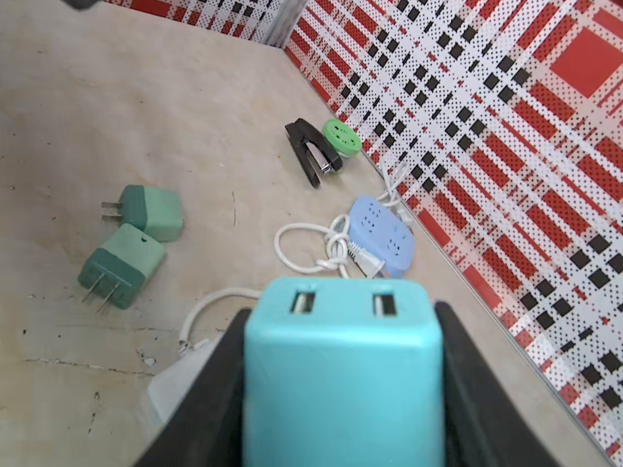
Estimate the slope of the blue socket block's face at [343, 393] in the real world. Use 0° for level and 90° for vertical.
65 deg

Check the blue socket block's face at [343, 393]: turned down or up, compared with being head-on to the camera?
Down

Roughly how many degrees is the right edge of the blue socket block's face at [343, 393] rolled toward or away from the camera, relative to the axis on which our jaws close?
Toward the camera by 1 deg

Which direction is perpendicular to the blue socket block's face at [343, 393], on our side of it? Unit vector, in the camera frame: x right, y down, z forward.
(-0.07, 0.22, -0.97)

